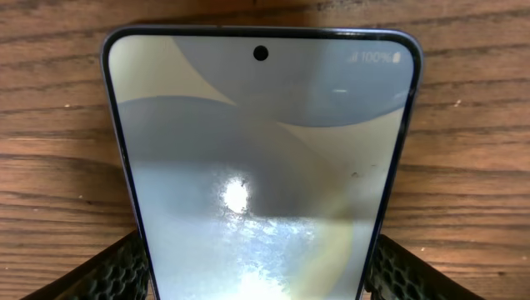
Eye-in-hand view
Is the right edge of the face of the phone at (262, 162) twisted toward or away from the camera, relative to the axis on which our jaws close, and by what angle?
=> 1° away from the camera
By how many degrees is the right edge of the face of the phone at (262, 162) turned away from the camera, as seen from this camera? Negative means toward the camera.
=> 1
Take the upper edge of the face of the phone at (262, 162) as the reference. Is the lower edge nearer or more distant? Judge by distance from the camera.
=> more distant
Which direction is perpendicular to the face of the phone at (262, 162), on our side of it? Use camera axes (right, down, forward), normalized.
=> [0.02, 0.41, -0.91]
